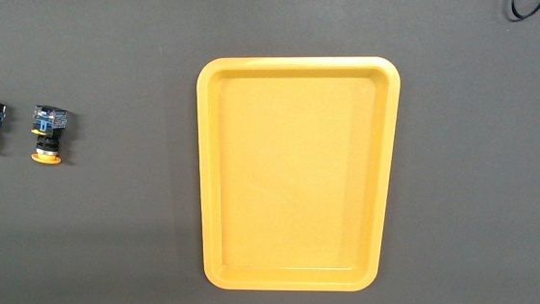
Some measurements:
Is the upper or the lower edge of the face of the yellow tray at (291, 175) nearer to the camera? The upper edge.
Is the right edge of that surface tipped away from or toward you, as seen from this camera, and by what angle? Away from me by 6°.
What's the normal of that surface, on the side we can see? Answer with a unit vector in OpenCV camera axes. (0.05, 0.12, -0.99)
